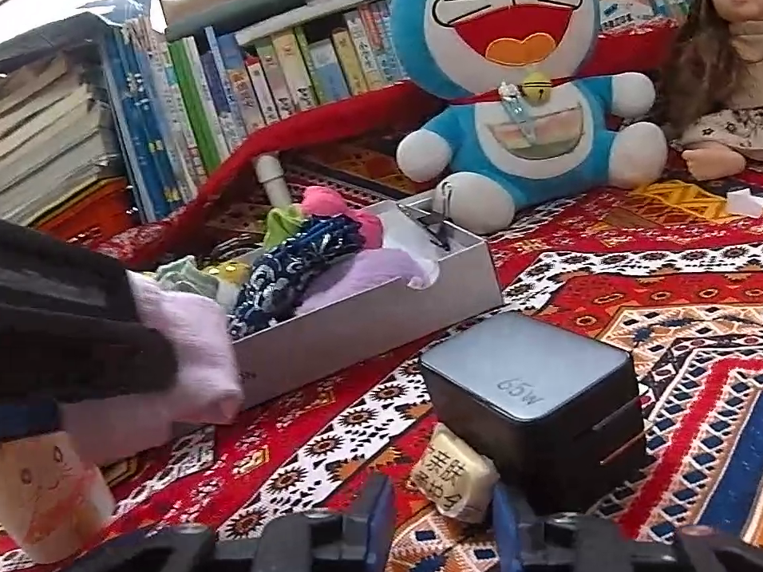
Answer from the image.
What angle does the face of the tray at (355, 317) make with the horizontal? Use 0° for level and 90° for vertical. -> 88°
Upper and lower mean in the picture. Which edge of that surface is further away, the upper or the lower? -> The lower edge
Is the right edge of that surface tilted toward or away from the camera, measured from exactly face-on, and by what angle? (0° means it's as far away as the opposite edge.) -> 12° away from the camera
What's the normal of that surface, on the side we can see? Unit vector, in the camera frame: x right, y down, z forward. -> [0.24, 0.28, -0.93]
